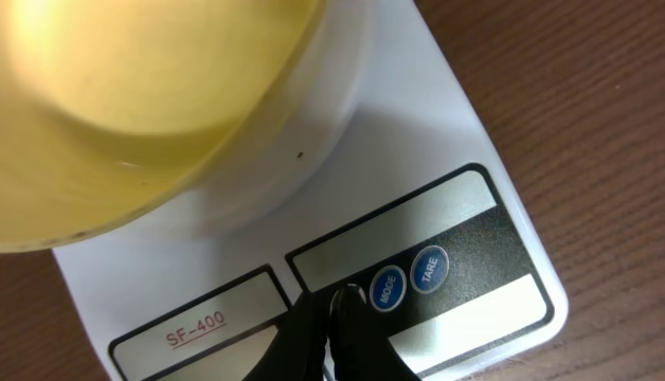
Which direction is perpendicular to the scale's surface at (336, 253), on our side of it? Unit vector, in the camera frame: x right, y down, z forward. (-0.09, 0.06, -0.99)
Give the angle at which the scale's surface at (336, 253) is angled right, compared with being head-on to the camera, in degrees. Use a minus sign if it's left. -5
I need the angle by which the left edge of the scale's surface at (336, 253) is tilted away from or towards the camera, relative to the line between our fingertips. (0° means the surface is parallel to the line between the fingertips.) 6° away
